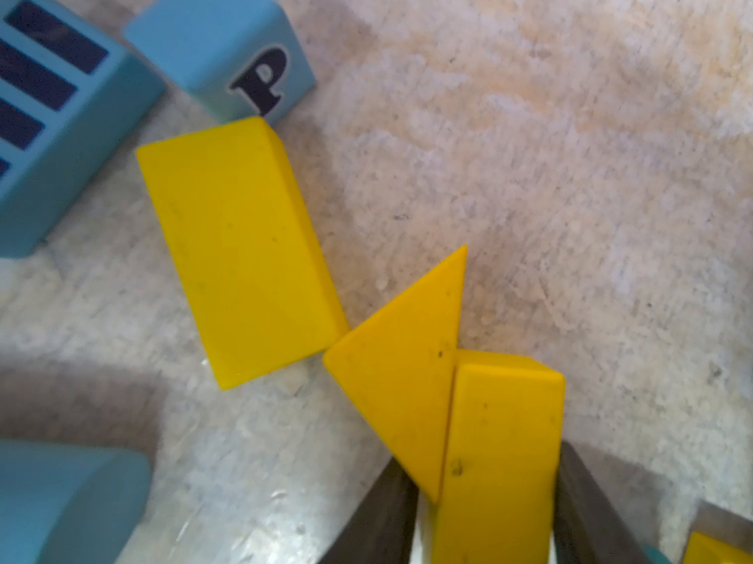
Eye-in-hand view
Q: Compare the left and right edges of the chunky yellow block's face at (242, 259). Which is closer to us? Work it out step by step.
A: Normal (right, down, forward): [-0.12, -0.05, -0.99]
Result: right
